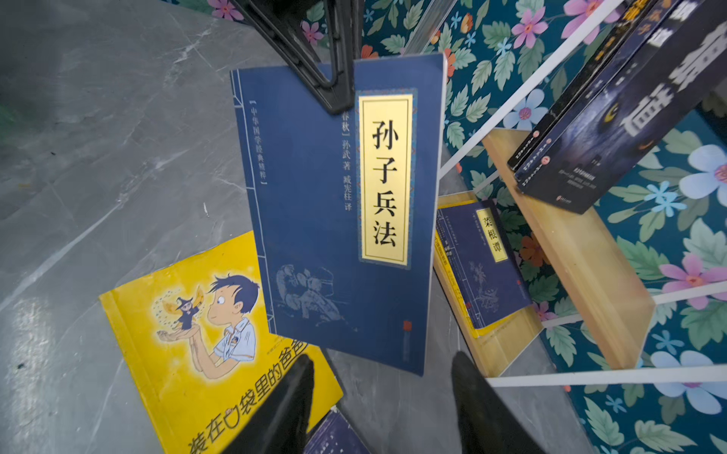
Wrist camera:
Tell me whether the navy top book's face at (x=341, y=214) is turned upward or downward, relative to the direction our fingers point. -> Upward
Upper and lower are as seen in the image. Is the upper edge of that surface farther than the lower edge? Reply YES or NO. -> NO
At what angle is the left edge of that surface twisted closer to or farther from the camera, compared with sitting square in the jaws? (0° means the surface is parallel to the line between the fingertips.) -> Farther from the camera by 20 deg
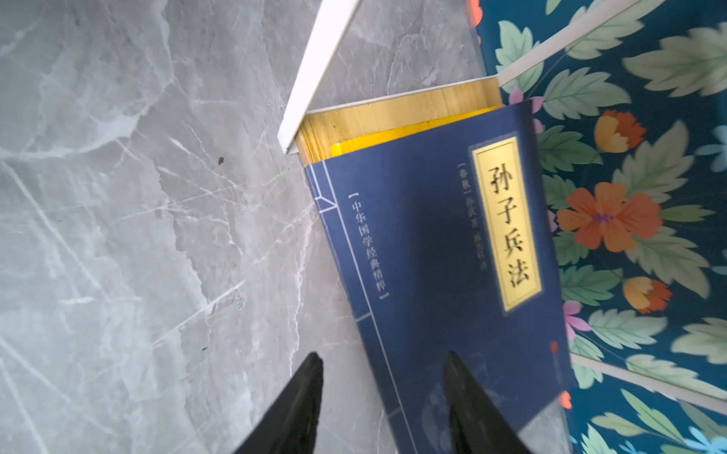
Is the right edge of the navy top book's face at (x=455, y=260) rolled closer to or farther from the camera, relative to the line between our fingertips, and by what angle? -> Farther from the camera by 21 deg
